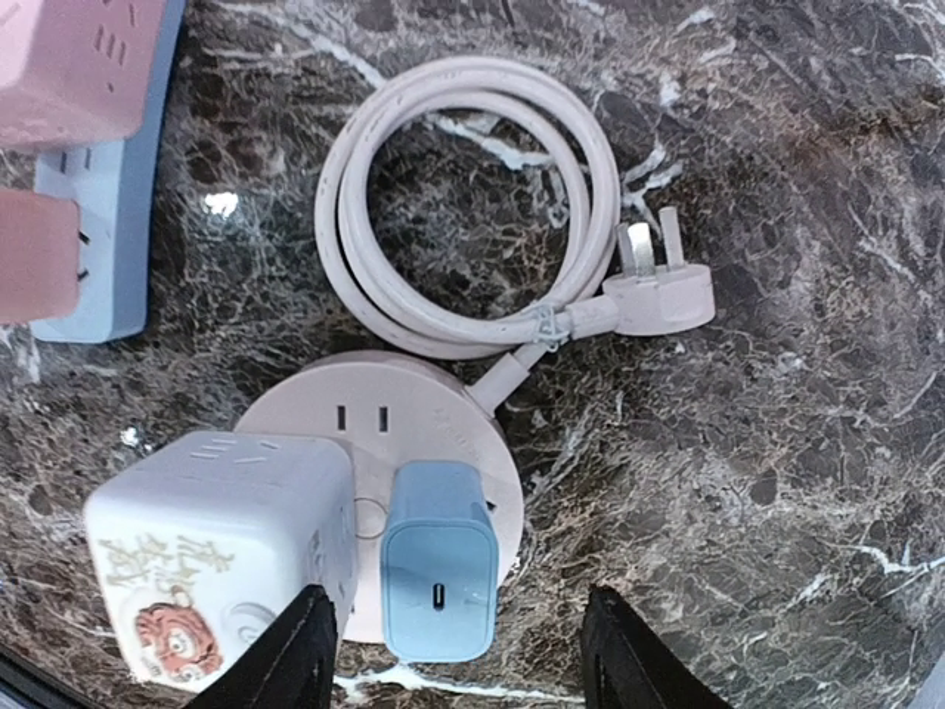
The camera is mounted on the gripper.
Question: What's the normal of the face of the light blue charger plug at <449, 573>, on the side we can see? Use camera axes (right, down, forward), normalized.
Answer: (0.07, 0.11, -0.99)

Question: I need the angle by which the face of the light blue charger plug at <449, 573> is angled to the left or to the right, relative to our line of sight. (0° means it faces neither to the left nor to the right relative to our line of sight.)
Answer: 2° right

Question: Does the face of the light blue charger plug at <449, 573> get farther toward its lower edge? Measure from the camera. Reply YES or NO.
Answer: YES

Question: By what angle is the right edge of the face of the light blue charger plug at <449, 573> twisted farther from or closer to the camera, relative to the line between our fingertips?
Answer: 3° farther

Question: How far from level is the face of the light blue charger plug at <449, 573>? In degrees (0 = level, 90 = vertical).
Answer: 1°

